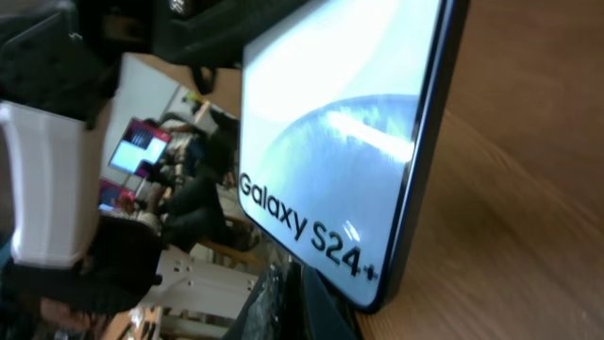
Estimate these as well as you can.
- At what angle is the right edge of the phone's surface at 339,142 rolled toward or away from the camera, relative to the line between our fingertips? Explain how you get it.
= Normal (right, down, forward): x=-0.76, y=0.08, z=-0.64
Line between the fingertips: x=1.00, y=0.01, z=0.00
Result: 50° toward the camera
